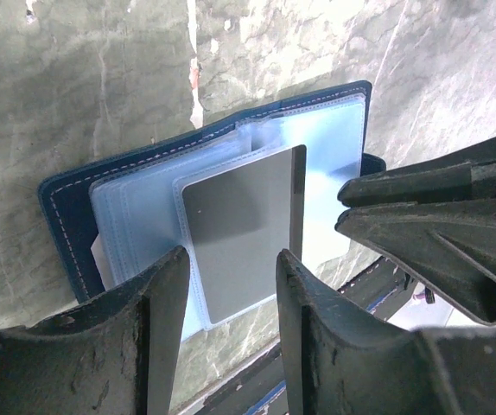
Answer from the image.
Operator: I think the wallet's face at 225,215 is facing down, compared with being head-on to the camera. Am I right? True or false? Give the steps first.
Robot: Normal (right, down, forward): [0.59, 0.39, -0.71]
Result: true
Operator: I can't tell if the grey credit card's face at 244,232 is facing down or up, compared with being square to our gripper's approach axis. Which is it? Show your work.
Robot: Normal (right, down, forward): [0.56, 0.43, -0.71]
Fingers: [0.01, -0.77, 0.64]
Result: up
